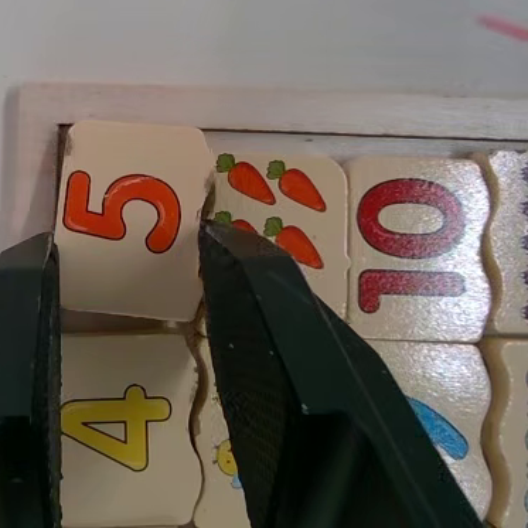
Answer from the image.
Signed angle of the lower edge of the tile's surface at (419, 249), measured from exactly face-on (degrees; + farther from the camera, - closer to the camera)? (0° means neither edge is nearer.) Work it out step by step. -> Normal (right, down, forward): [0.28, 0.04, -0.96]
Result: 1
